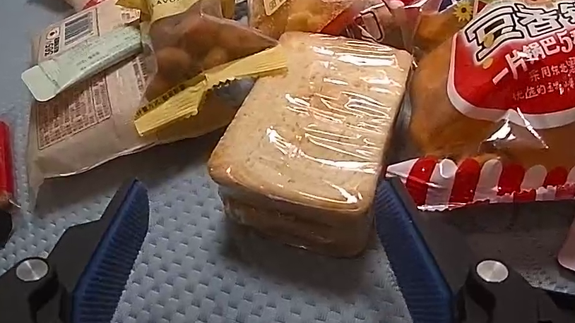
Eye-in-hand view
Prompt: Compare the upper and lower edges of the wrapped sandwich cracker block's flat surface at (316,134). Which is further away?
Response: Upper

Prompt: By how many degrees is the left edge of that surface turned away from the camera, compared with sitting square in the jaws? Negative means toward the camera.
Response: 11

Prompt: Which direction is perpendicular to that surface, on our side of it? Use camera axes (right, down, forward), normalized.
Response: x=-0.13, y=-0.54, z=-0.83

